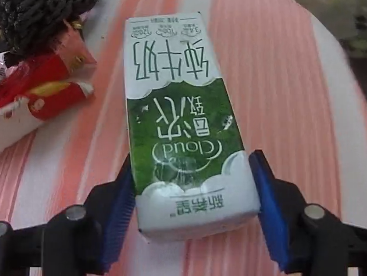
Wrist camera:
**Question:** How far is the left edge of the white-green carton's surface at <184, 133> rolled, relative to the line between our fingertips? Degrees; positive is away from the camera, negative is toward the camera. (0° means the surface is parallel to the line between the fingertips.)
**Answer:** 0

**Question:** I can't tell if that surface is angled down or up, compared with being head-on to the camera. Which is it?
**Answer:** up

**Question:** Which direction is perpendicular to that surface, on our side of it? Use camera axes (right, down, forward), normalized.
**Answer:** x=-0.02, y=-0.40, z=-0.91

